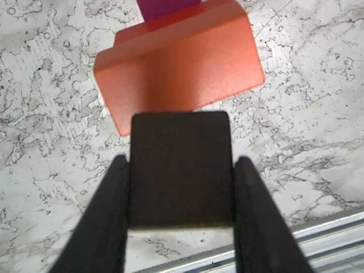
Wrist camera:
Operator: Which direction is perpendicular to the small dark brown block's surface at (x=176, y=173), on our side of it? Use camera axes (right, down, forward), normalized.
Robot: x=0.02, y=-0.12, z=-0.99
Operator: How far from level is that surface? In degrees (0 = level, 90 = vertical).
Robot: 47°
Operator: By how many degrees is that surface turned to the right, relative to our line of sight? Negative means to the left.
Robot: 0
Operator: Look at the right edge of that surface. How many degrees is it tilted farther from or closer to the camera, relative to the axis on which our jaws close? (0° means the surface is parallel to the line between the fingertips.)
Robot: 0°
